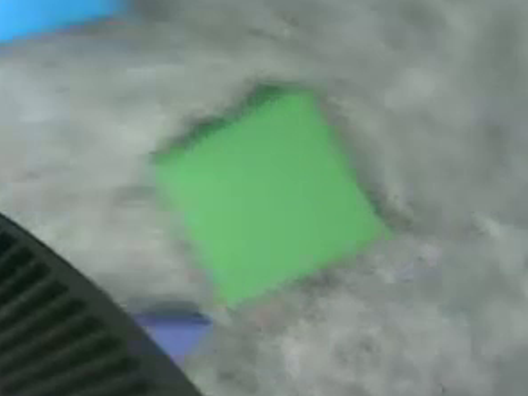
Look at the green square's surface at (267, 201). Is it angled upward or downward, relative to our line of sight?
downward
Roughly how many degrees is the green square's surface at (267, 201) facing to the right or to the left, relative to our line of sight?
to the right by 16°
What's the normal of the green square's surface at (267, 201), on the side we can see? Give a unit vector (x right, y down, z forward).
[0.26, 0.29, -0.92]
